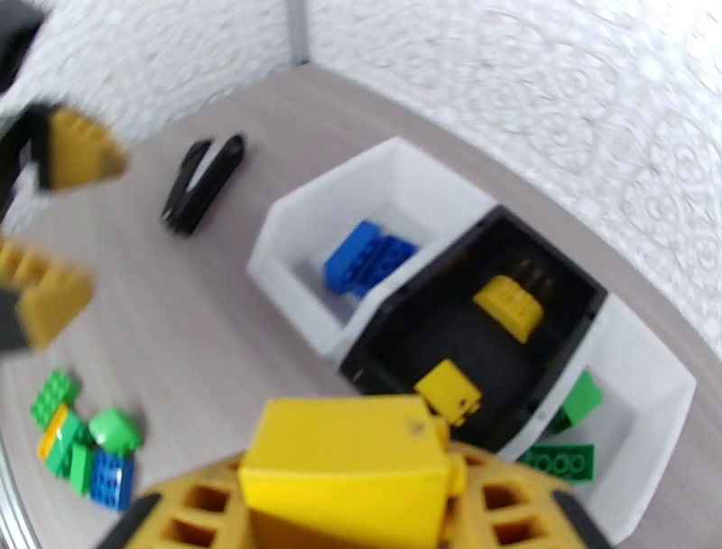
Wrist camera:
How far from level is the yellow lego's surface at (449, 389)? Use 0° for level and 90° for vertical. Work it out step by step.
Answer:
Normal (right, down, forward): x=-0.01, y=-0.55, z=-0.83
Up: x=0.01, y=-0.58, z=-0.82
Result: 2°
